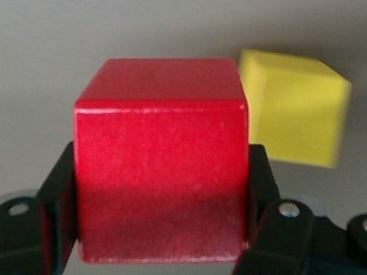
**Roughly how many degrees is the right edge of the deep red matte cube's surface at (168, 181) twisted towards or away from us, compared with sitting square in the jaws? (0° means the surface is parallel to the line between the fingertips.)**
0°

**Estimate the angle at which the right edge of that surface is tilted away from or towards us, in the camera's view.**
towards us by 4°

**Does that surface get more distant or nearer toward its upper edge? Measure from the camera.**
nearer

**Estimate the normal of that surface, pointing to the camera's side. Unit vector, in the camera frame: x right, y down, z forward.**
x=-0.03, y=0.37, z=-0.93

